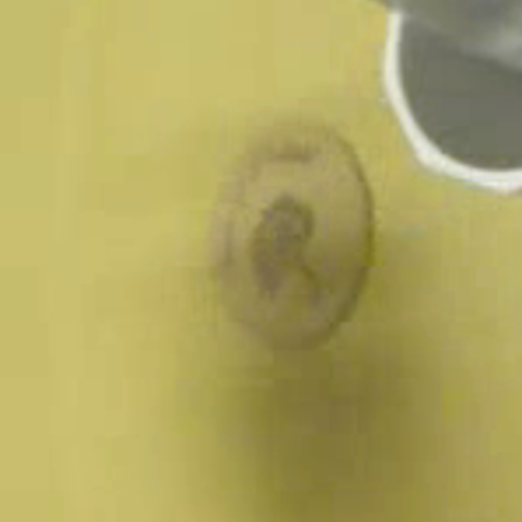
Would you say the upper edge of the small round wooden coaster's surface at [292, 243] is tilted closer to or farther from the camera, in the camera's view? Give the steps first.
Normal (right, down, forward): [-0.79, -0.13, -0.60]
Result: Farther.
